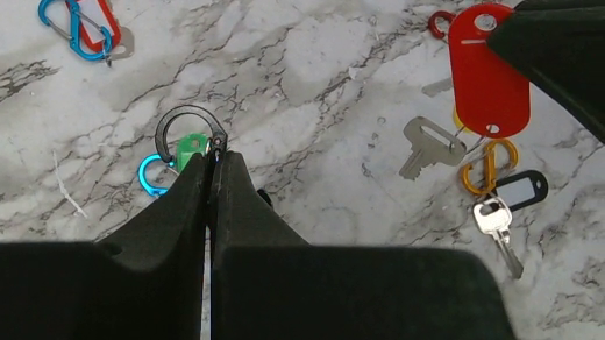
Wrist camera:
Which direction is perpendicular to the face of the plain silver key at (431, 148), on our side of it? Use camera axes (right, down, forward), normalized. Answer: [0.30, -0.11, -0.95]
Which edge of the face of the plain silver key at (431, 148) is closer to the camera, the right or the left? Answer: Left.
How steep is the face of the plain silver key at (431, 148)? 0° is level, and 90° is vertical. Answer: 1 deg.
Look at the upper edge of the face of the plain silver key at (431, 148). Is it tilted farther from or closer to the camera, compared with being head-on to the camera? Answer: Farther.
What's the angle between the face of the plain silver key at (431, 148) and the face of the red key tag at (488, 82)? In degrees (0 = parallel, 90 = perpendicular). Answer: 65 deg.
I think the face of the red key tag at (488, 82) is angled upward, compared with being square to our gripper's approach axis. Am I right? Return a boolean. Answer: True
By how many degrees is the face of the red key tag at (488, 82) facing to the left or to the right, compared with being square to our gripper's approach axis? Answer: 32 deg left.
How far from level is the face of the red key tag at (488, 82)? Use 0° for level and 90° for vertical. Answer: 67 deg.
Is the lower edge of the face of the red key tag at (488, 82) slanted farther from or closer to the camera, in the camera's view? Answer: Farther.
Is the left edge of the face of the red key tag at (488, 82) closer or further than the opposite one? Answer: Further.
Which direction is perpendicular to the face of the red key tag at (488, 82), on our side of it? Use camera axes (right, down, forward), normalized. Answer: [-0.42, 0.63, -0.65]
